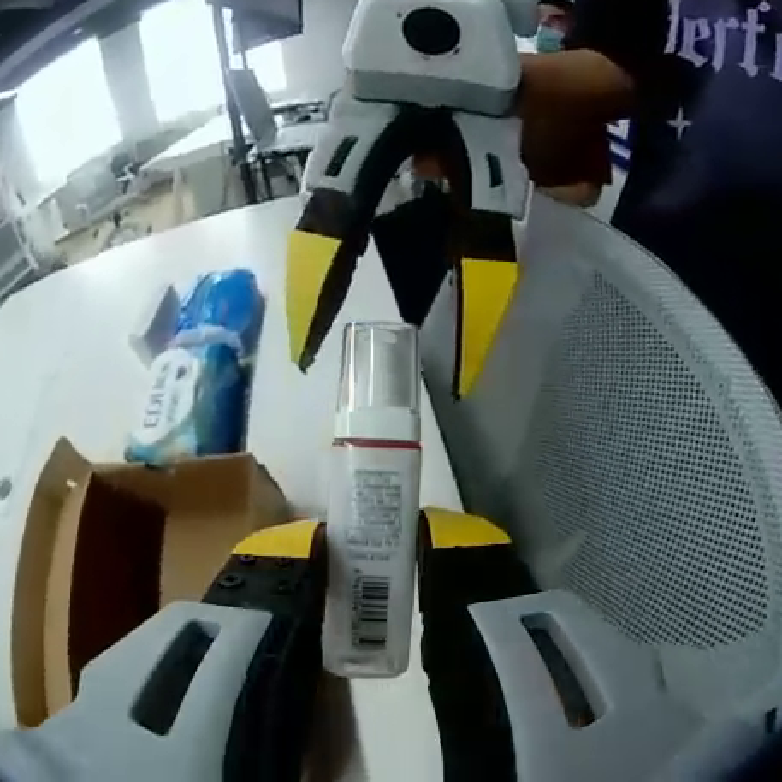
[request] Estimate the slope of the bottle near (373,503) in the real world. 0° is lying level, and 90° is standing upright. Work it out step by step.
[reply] Ends: lower (366,677); upper (376,323)
Axis, upper to lower (right, down, forward): x=0.00, y=0.97, z=-0.26
Up: x=-0.04, y=-0.62, z=-0.78
Result: 23°
